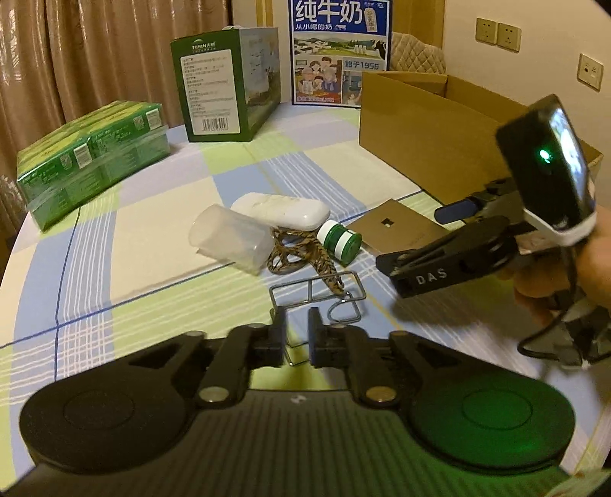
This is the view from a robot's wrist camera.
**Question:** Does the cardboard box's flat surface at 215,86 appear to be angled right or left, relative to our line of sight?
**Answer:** Left.

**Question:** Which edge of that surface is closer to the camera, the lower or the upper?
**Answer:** Upper.

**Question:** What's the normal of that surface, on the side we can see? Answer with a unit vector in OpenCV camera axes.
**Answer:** x=-0.13, y=0.69, z=-0.71

